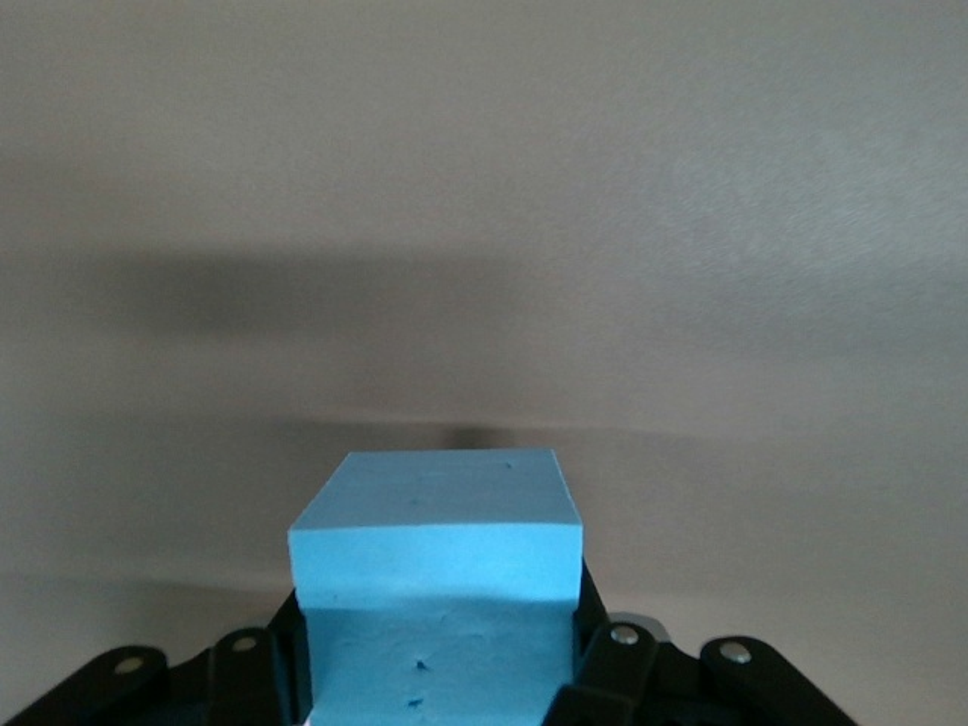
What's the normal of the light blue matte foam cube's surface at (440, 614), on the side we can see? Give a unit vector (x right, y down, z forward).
x=0.01, y=0.11, z=-0.99
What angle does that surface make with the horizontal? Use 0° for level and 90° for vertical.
7 degrees
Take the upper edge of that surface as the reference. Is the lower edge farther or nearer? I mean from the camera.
Farther
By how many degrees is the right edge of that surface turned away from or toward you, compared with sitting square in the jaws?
0 degrees
